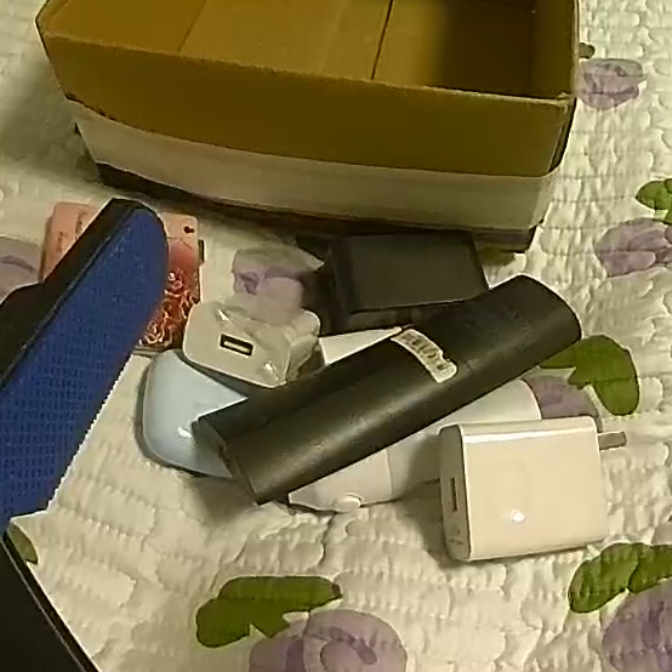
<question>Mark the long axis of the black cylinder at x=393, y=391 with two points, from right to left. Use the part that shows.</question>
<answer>x=566, y=299 and x=215, y=470</answer>
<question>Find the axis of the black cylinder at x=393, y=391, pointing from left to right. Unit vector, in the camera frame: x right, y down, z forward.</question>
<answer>x=0.85, y=-0.38, z=0.35</answer>
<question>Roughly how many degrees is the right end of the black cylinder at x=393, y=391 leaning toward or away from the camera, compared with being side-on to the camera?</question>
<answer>24° away from the camera.</answer>
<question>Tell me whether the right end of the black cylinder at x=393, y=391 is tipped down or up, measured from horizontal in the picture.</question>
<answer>Up.</answer>
